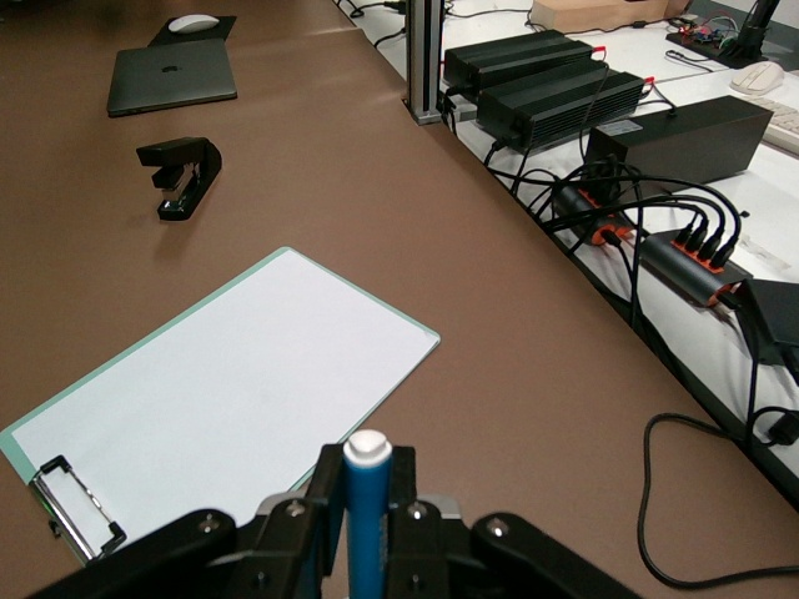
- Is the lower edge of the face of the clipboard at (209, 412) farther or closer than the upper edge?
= closer
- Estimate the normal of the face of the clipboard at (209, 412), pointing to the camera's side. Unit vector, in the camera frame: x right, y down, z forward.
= [-0.01, -0.71, -0.70]
